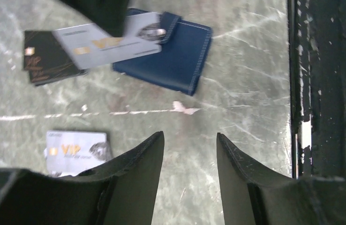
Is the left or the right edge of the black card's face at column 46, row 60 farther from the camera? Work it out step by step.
Normal (right, down, forward): x=-0.27, y=0.03, z=-0.96
Result: the left edge
